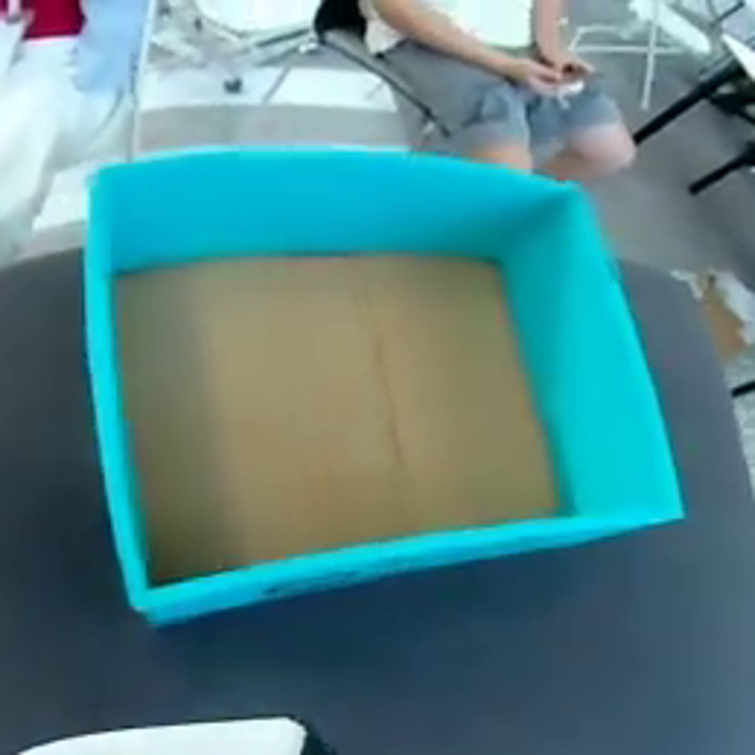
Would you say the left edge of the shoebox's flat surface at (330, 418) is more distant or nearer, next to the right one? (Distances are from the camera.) Nearer
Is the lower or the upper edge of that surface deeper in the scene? Upper
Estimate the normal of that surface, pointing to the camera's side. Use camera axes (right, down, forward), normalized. (0.33, -0.41, -0.85)
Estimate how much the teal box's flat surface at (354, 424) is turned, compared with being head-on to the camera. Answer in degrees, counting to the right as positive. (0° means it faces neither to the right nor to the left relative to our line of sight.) 18
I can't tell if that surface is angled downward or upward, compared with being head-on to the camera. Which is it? Up
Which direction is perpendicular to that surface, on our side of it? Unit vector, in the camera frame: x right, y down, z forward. (0.33, -0.41, -0.85)
